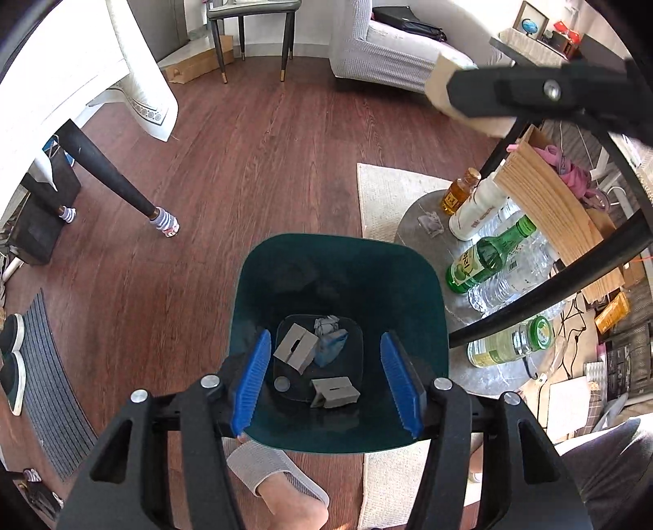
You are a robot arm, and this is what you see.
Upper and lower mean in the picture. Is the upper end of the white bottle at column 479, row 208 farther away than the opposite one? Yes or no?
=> no
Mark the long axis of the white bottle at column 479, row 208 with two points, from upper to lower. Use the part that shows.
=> column 502, row 180 and column 455, row 236
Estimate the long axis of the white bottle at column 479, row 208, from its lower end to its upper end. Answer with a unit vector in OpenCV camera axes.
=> (0.13, -0.47, -0.87)
